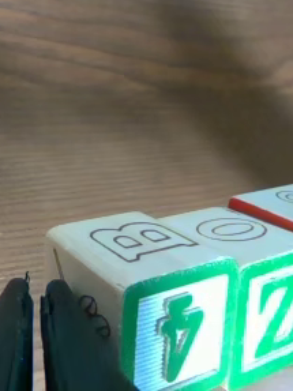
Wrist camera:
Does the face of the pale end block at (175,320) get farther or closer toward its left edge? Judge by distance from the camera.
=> Closer.
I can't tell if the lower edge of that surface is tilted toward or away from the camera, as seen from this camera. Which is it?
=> Away from the camera.
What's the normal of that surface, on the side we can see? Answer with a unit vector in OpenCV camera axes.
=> x=0.61, y=0.23, z=-0.76
